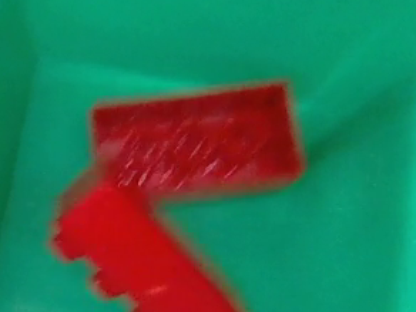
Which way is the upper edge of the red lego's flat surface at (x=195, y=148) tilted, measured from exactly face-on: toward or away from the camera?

away

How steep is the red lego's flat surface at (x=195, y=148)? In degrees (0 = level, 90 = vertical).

7°

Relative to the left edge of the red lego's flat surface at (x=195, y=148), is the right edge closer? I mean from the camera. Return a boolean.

false

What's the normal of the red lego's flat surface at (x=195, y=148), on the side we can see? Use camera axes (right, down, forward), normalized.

x=0.25, y=-0.39, z=-0.89

